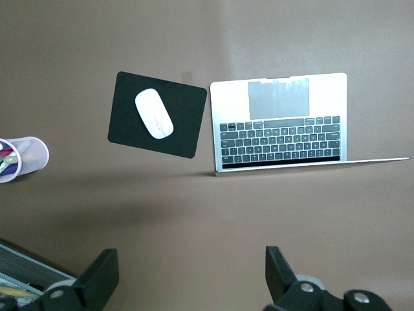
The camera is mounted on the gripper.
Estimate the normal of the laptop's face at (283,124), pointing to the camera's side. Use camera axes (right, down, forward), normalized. x=-0.02, y=0.13, z=-0.99
